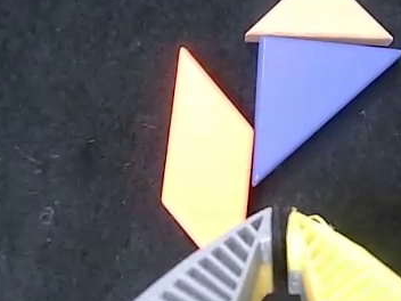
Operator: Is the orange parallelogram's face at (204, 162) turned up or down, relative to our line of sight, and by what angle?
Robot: up by 1 deg
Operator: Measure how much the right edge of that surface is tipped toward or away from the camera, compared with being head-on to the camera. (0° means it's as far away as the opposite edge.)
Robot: toward the camera by 15 deg
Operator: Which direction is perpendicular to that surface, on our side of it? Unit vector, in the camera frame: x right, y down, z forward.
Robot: x=-0.27, y=-0.04, z=-0.96
